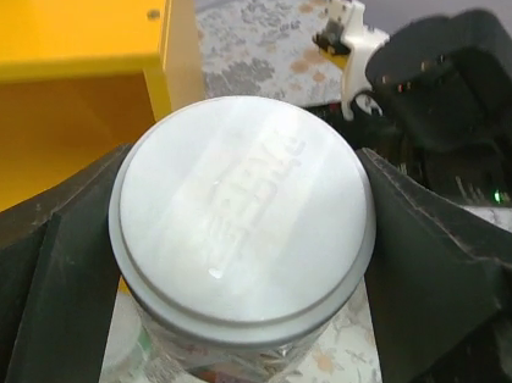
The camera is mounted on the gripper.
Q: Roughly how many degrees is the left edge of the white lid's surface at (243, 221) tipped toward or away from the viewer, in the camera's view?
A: Toward by 3 degrees.
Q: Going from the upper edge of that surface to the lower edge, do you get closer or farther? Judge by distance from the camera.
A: Closer.
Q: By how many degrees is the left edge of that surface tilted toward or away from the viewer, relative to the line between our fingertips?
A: Toward by 3 degrees.
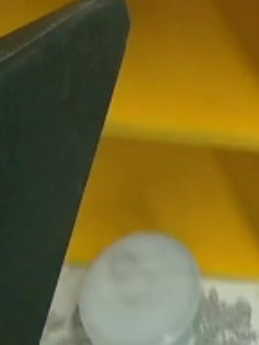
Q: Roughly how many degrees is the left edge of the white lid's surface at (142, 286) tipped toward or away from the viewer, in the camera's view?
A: Away by 5 degrees.
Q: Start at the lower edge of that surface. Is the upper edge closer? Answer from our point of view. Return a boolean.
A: False
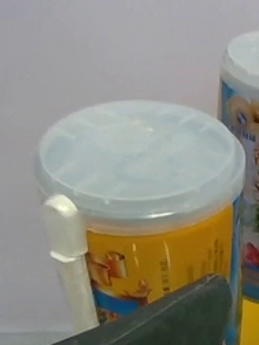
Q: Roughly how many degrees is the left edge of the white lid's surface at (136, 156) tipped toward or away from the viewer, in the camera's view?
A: Away by 6 degrees.
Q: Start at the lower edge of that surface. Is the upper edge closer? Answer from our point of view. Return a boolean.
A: False
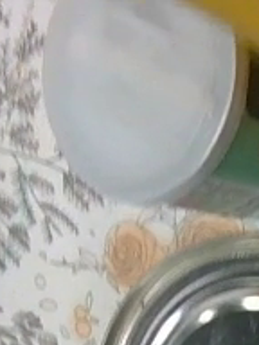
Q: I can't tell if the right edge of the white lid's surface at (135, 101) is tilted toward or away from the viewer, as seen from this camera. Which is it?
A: Toward.
